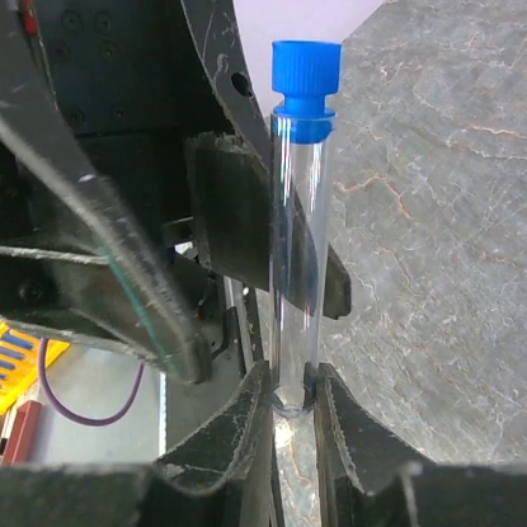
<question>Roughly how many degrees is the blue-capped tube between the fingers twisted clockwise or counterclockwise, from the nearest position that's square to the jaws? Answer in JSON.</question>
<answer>{"direction": "clockwise", "degrees": 2}</answer>
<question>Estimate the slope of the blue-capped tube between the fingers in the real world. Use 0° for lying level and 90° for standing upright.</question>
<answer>42°</answer>
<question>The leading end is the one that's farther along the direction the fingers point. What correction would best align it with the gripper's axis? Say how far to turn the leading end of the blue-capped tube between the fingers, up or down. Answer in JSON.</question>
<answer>{"turn": "down", "degrees": 72}</answer>
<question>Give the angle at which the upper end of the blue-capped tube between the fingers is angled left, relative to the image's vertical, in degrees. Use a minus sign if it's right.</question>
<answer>-1</answer>
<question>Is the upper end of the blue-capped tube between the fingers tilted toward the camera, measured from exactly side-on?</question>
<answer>Yes</answer>
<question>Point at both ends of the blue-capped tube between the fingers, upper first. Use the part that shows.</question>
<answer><303, 41> and <294, 415></answer>
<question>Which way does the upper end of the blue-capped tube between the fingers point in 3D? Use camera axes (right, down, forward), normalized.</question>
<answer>[-0.01, -0.89, -0.45]</answer>
